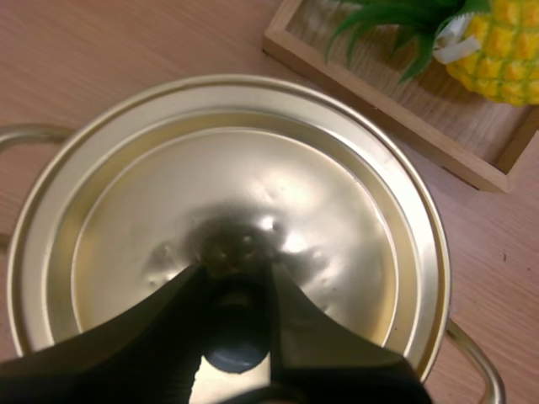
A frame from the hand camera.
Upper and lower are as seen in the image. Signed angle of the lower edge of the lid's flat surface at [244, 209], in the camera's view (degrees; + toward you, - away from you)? -7
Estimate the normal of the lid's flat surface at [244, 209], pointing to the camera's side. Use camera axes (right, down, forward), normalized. [0.03, 0.10, -0.99]
